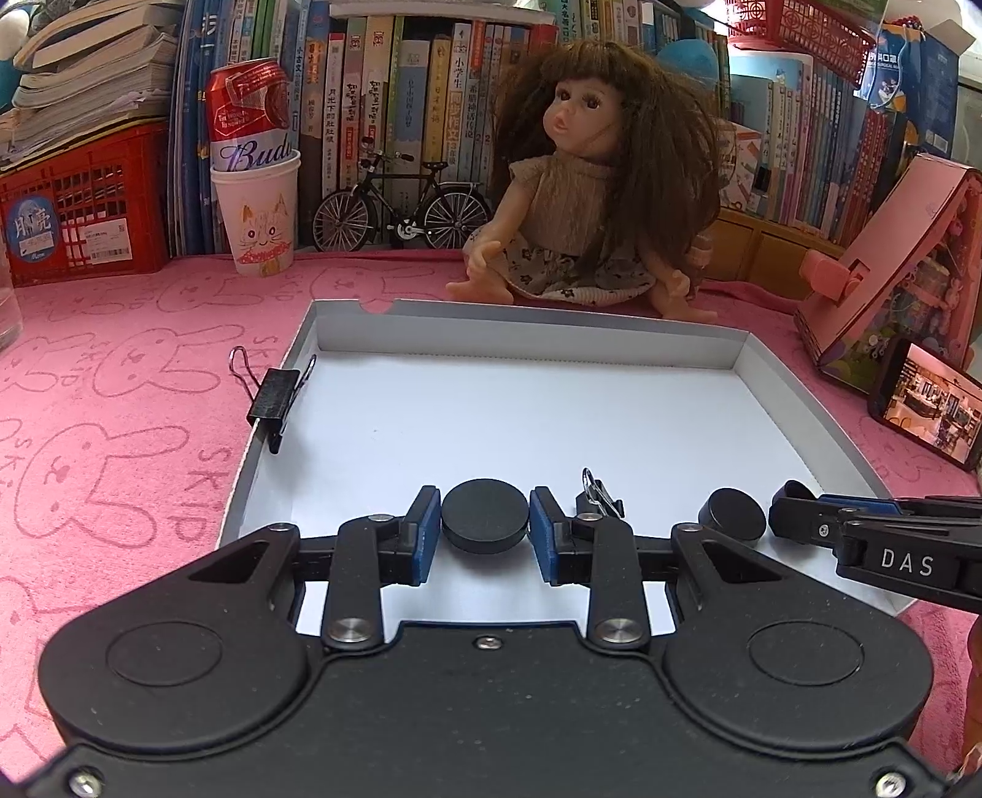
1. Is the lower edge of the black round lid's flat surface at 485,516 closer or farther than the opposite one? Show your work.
Normal (right, down, forward): [0.02, -0.65, -0.76]
Result: Closer
